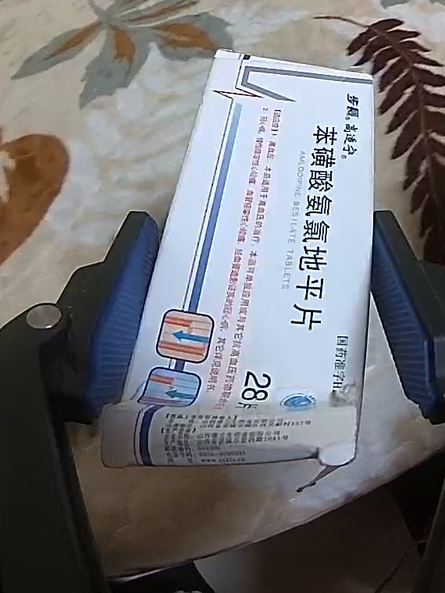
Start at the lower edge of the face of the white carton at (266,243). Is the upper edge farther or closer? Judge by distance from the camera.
farther
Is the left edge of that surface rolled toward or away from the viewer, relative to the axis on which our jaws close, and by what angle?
0°
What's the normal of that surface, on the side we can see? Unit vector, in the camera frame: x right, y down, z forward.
(-0.05, -0.26, -0.96)
